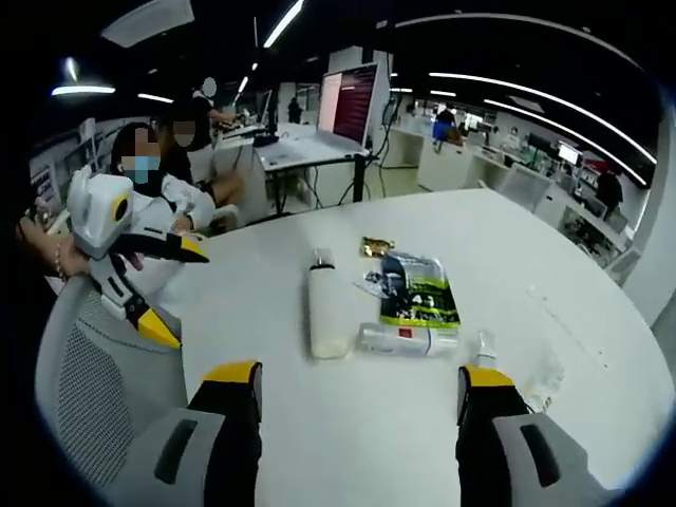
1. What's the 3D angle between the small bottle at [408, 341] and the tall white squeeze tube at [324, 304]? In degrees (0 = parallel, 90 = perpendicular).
75 degrees
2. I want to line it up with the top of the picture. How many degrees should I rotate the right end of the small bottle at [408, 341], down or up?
Turn it up by 5 degrees
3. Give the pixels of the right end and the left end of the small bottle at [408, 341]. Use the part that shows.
[457, 344] and [358, 336]
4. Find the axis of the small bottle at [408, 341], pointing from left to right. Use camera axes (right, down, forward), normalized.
x=0.98, y=0.14, z=-0.11
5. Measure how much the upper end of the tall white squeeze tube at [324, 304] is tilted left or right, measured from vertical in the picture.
Left by 4 degrees
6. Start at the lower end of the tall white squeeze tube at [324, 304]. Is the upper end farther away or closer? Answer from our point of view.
Farther away
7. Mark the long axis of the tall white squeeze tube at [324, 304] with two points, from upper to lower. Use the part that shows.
[321, 249] and [329, 358]
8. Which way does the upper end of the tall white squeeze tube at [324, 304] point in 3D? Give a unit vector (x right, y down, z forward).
x=-0.09, y=-0.61, z=0.79
